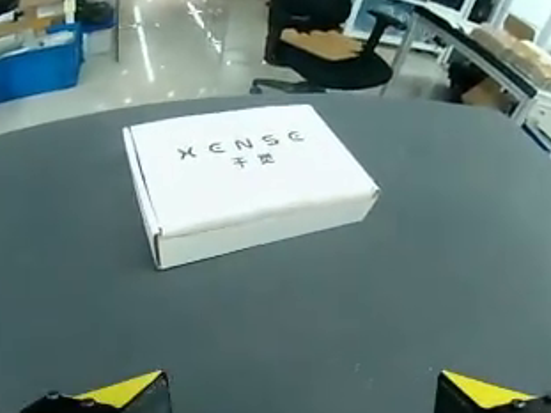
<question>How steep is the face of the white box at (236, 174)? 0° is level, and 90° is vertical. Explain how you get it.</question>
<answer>Normal (right, down, forward): x=0.18, y=-0.70, z=-0.69
Up: x=0.18, y=-0.69, z=-0.70
Result: 0 degrees.</answer>
